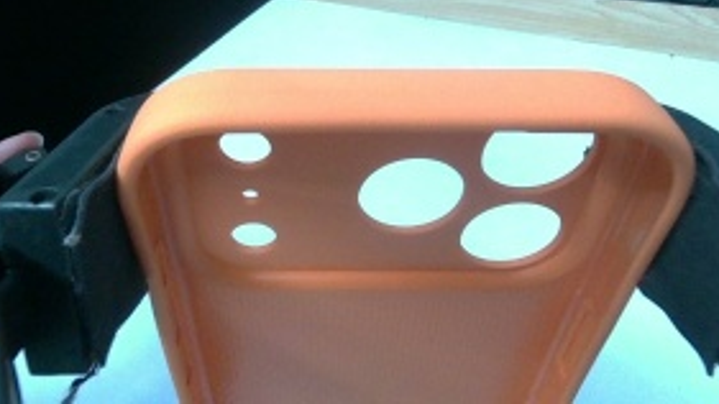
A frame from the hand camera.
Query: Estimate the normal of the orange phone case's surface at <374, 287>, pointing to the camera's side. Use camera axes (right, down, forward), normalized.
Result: [0.03, 0.63, -0.78]
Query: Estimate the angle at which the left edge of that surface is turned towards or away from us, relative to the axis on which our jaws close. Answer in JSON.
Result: {"direction": "away", "degrees": 1}
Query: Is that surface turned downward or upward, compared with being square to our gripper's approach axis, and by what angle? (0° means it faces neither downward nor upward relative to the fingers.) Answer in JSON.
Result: {"direction": "down", "degrees": 11}
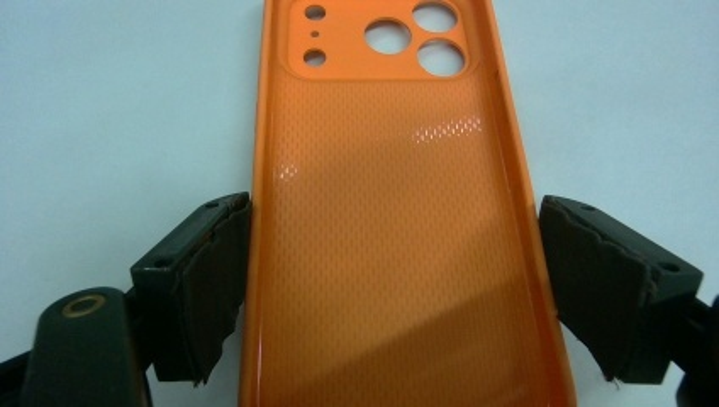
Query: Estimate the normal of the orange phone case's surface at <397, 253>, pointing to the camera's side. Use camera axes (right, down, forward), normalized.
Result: [0.01, -0.33, -0.94]
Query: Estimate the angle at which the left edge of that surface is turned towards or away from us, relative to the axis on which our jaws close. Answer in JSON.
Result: {"direction": "towards", "degrees": 1}
